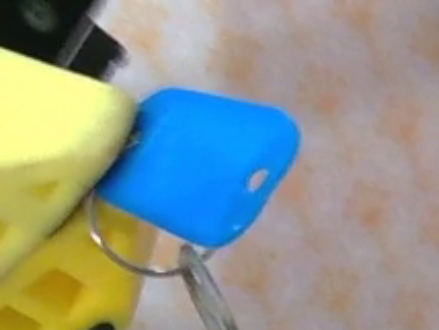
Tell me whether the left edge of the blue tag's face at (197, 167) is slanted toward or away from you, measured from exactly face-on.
Away from me
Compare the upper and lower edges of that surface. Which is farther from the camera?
The upper edge
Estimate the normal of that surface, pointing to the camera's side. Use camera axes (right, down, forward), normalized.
[-0.70, -0.46, -0.54]
